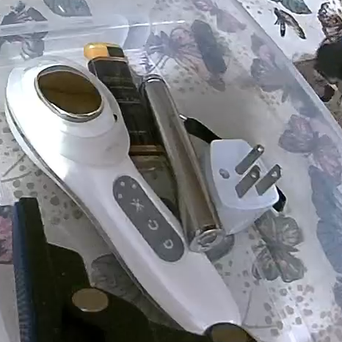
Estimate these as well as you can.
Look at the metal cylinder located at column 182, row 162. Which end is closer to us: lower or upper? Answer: the lower end
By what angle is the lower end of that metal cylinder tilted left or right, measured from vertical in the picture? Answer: 19 degrees right
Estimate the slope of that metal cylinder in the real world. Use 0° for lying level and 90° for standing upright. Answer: 6 degrees
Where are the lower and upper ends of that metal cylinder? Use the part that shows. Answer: column 209, row 249 and column 151, row 76
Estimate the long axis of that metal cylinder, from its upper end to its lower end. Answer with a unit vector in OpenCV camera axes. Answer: [0.26, 0.80, -0.55]
